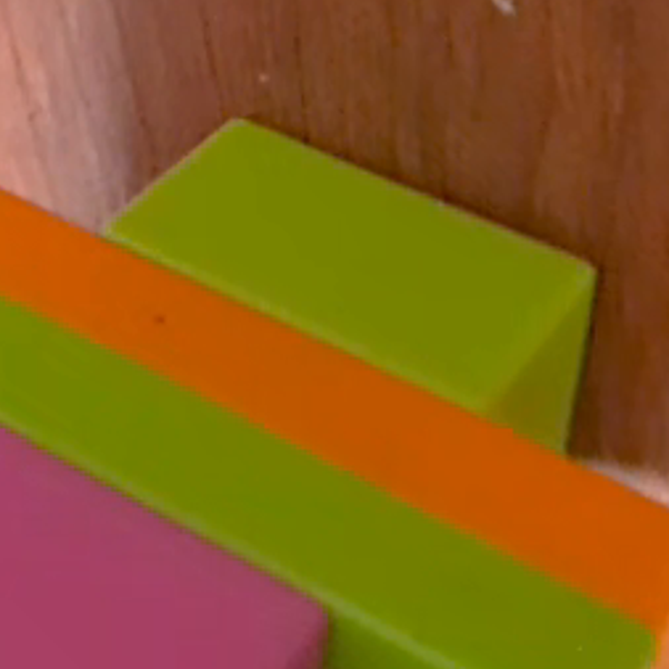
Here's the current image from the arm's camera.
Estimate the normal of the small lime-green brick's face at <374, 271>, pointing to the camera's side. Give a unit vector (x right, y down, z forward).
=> (0.03, -0.63, -0.77)
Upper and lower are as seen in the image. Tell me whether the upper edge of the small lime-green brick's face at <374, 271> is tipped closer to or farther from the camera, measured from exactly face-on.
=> Farther.
